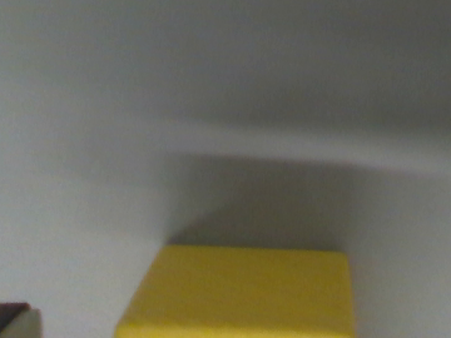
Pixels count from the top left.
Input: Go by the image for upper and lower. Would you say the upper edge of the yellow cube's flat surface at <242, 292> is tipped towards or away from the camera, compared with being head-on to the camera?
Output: Away
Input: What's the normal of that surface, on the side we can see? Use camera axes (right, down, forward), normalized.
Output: x=0.04, y=-0.97, z=-0.22
